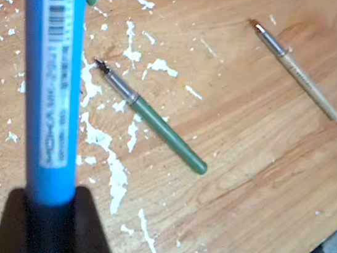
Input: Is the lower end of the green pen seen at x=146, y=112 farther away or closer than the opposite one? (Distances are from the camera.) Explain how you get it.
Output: Ends: lower x=205, y=171; upper x=95, y=60
Axis, upper to lower (right, down, forward): x=0.69, y=0.64, z=0.34
Result: farther away
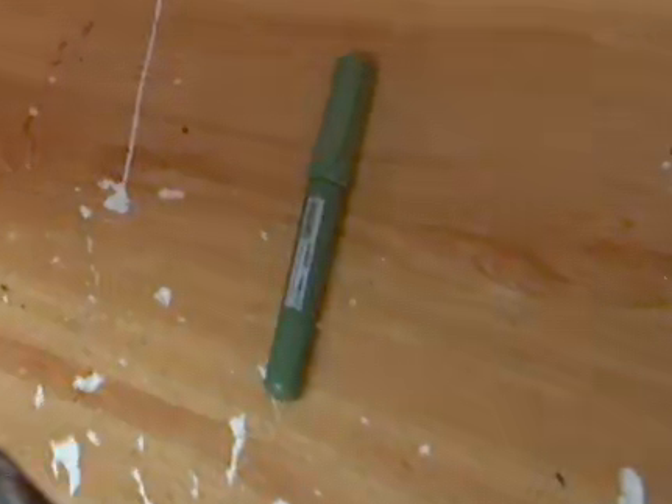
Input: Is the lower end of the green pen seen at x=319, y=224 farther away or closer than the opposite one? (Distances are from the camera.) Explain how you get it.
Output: Ends: lower x=278, y=399; upper x=360, y=53
Axis, upper to lower (right, down, forward): x=-0.25, y=0.87, z=-0.43
Result: closer
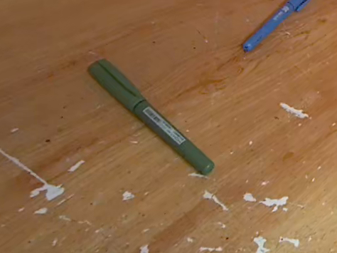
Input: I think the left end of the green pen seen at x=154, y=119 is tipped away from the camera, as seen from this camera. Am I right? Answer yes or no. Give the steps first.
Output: Ends: left x=93, y=63; right x=210, y=172
Axis, right to left (right, down, forward): x=-0.62, y=-0.62, z=0.49
Result: yes
